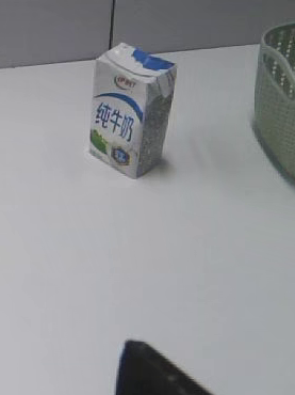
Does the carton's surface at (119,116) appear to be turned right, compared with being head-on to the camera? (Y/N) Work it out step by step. Normal (right, down, forward): (-0.63, 0.48, -0.61)
Result: N
